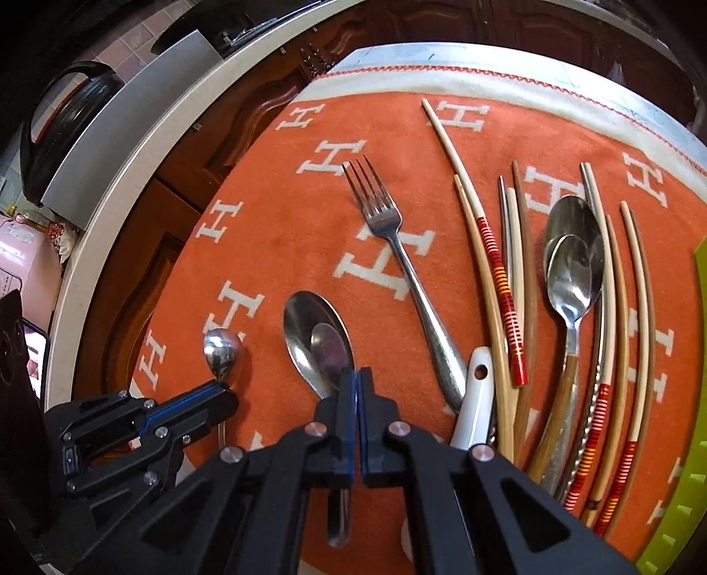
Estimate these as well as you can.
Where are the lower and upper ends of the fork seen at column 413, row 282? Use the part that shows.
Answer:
column 464, row 409 and column 353, row 159
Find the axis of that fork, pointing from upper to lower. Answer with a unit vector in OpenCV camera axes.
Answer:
[0.28, 0.84, -0.47]
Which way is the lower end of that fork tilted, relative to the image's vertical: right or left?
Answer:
right
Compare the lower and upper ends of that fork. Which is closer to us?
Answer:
lower
